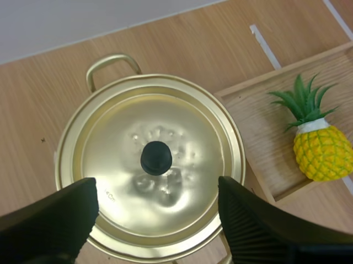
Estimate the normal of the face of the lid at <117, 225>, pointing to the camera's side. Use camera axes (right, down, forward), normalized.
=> [0.10, -0.26, -0.96]
